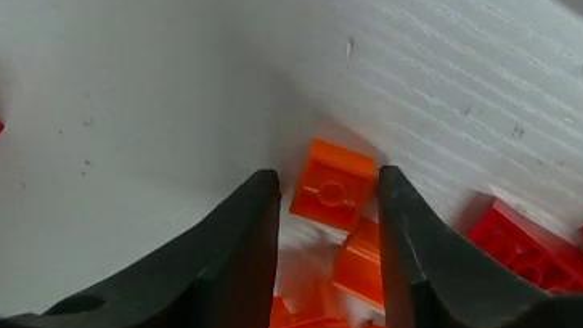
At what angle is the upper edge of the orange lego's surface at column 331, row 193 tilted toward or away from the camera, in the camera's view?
Toward by 23°
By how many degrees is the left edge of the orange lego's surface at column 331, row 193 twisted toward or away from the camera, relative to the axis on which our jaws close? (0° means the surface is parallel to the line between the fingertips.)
Toward by 6°
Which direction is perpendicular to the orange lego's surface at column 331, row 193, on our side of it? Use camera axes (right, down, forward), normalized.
x=0.01, y=0.35, z=-0.94
